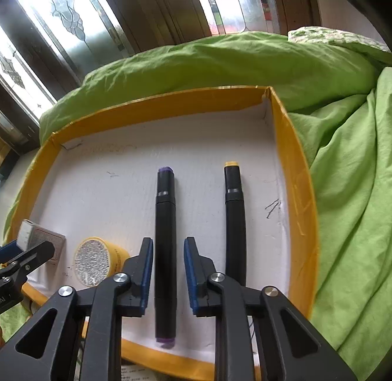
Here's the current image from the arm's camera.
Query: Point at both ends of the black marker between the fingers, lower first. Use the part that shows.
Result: <165, 345> and <165, 166>
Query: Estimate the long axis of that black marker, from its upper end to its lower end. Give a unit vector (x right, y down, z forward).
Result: (0.07, 0.89, -0.46)
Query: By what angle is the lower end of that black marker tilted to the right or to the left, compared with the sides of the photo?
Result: 0 degrees
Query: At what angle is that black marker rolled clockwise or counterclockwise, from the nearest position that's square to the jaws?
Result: 0 degrees
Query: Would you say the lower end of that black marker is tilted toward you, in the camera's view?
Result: Yes
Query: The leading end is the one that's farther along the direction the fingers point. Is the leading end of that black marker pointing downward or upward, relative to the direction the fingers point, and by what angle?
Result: Upward by 50 degrees
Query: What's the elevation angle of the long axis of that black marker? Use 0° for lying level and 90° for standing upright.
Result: 1 degree
